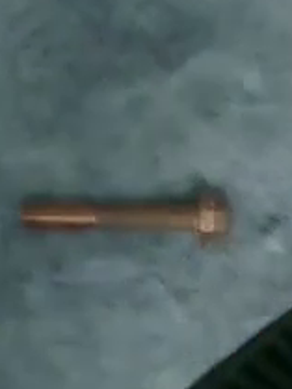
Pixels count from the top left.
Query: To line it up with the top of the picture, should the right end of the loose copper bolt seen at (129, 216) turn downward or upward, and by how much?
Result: turn it up by 1 degree
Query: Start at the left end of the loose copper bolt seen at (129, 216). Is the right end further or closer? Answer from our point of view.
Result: closer
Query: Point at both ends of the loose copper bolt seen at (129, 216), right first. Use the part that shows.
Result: (229, 218) and (20, 215)
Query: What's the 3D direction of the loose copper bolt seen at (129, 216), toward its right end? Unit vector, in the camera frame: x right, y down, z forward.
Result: x=0.96, y=0.03, z=-0.28
